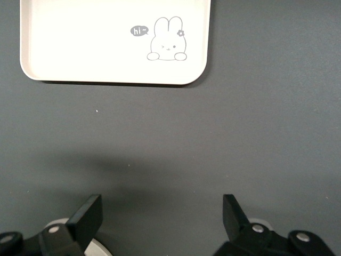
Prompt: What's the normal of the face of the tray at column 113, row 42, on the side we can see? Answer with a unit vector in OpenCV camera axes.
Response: [-0.20, 0.05, -0.98]

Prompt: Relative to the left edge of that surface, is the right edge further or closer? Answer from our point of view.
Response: Closer

